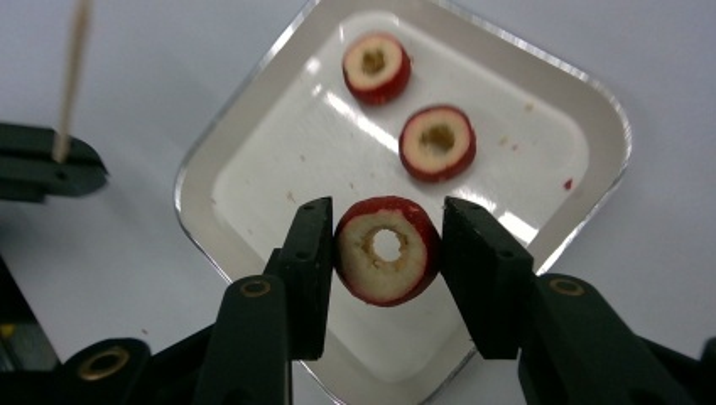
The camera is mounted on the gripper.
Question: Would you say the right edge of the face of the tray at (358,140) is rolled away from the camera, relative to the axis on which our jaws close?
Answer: No

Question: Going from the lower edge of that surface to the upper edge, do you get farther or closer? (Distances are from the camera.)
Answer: Farther

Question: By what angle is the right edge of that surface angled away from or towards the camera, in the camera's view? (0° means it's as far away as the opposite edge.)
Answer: 18 degrees towards the camera

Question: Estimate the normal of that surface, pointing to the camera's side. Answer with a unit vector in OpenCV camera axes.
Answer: (-0.29, -0.20, -0.94)

